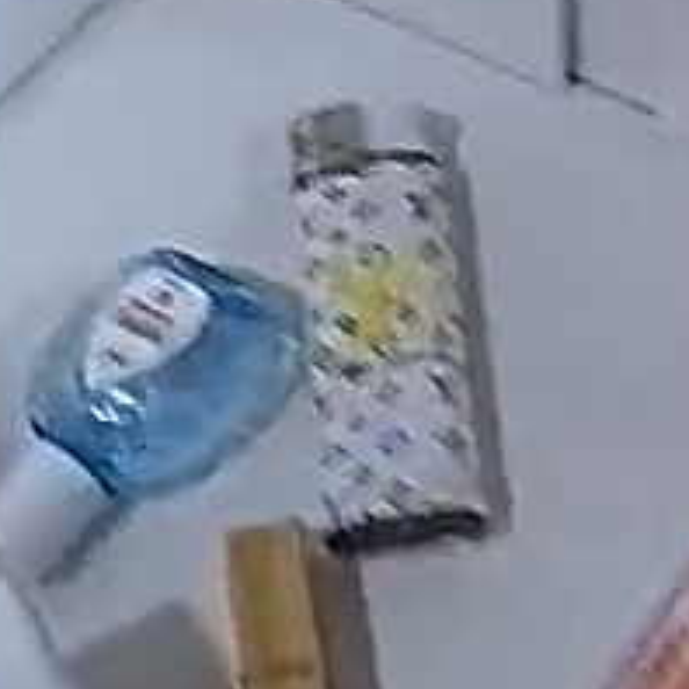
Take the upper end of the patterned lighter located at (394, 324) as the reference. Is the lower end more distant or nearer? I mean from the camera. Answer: nearer
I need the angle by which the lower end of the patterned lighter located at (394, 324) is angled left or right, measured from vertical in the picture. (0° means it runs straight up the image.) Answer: right by 7°
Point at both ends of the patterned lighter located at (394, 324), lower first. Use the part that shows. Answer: (422, 549) and (365, 100)
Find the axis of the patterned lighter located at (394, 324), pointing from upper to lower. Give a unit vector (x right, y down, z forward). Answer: x=0.09, y=0.81, z=-0.57
